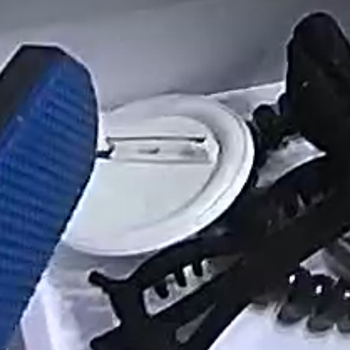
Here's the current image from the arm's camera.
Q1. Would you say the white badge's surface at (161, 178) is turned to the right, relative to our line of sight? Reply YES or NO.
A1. NO

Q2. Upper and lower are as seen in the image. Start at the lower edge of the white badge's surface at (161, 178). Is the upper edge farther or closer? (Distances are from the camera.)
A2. farther

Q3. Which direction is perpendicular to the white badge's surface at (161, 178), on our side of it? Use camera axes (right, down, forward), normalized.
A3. (-0.41, -0.66, -0.63)

